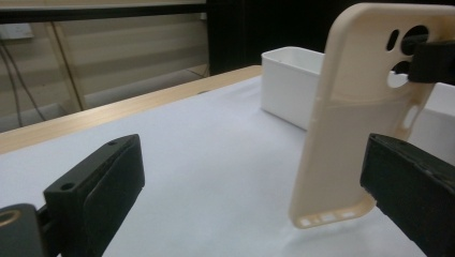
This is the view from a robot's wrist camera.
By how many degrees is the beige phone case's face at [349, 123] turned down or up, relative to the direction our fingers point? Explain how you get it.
Normal (right, down, forward): x=0.27, y=0.47, z=-0.84
Fingers: x=0.00, y=-0.32, z=0.95
Result: down by 11°
